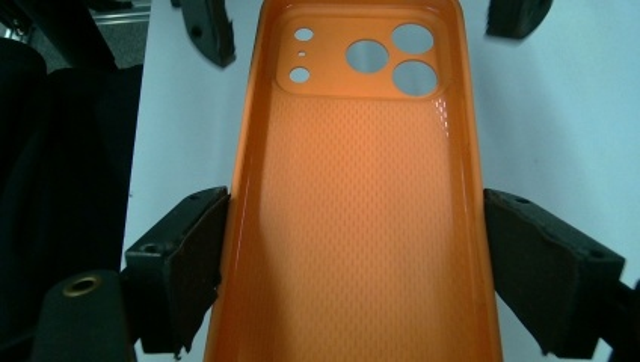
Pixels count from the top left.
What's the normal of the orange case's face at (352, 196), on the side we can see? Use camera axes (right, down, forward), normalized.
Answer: x=-0.02, y=-0.34, z=-0.94
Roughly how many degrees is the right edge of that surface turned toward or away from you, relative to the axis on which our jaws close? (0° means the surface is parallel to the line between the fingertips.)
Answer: toward by 2°
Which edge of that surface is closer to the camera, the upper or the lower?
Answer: lower
